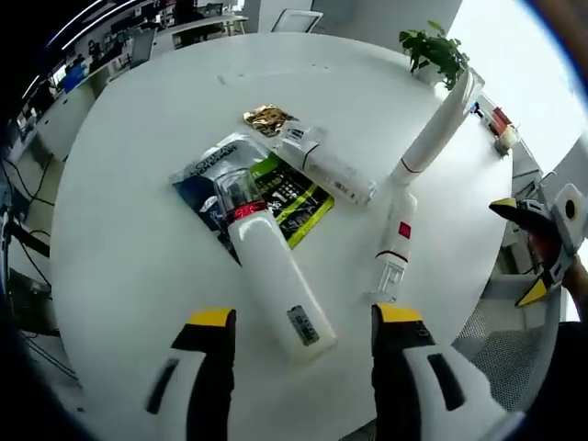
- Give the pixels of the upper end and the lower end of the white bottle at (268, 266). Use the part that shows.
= (230, 171) and (315, 357)
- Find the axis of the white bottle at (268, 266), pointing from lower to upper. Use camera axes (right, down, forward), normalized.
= x=-0.43, y=-0.83, z=0.35
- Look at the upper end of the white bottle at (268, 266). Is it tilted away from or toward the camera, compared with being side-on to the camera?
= away
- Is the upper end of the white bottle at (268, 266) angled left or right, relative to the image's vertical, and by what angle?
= left by 25°
